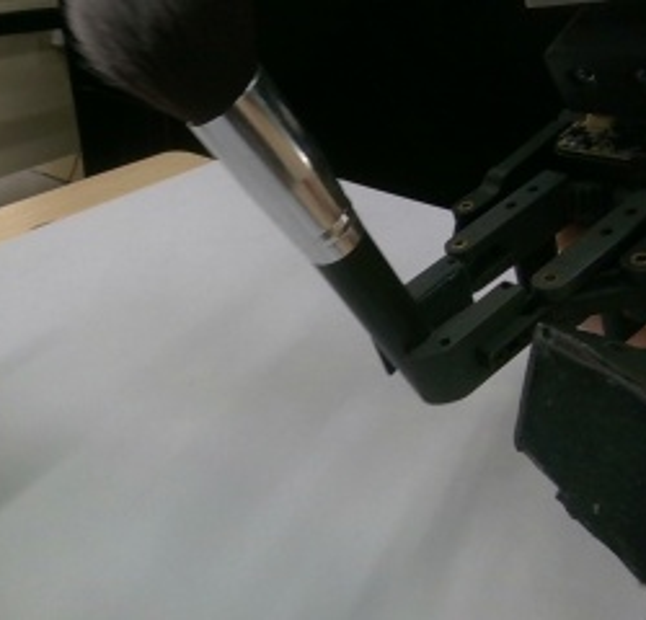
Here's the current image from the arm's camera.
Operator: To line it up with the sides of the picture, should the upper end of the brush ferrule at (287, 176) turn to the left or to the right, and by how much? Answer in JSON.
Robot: {"turn": "right", "degrees": 35}
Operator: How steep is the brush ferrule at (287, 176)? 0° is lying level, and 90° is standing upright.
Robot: 51°
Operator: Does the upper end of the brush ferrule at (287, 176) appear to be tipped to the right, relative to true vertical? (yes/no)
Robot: no
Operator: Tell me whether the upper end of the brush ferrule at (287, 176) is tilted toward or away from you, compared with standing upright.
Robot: toward
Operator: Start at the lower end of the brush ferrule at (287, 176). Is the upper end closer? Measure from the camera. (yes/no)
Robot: yes
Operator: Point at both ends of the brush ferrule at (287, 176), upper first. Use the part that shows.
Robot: (229, 94) and (344, 255)
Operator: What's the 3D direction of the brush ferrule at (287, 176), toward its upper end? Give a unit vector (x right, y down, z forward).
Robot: (-0.49, -0.64, -0.59)
